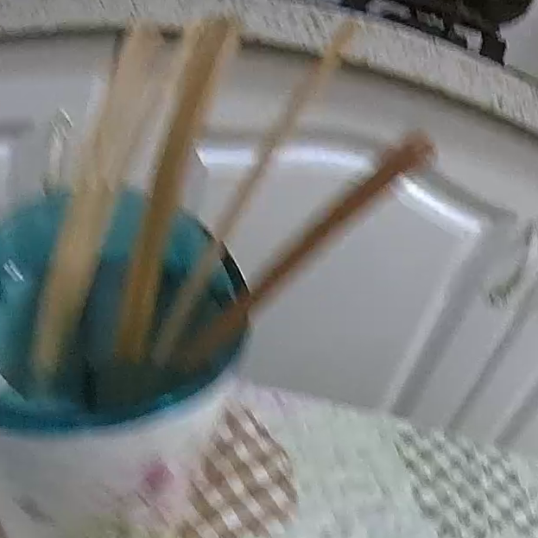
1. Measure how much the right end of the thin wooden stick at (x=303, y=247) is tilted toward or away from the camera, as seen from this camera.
7 deg toward
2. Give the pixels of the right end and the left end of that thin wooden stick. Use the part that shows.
(x=430, y=140) and (x=187, y=368)
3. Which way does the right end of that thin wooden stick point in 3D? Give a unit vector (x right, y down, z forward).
(0.68, -0.71, -0.18)
